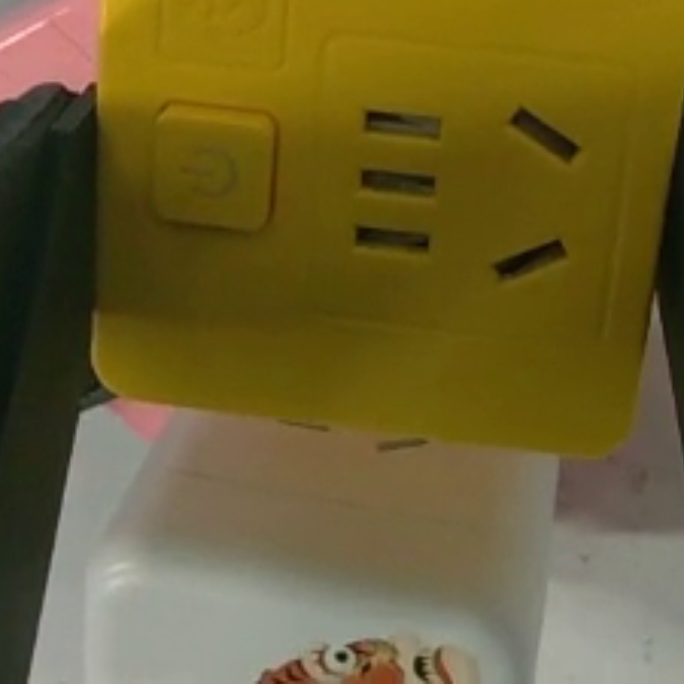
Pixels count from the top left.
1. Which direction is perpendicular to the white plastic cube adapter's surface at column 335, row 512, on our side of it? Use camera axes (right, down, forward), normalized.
[0.02, -0.77, -0.64]
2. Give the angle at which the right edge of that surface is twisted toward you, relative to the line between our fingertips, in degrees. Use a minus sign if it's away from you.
-2
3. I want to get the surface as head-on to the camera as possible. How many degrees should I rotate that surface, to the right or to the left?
Turn it left by 1°
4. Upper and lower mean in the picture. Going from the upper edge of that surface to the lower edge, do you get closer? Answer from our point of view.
Yes
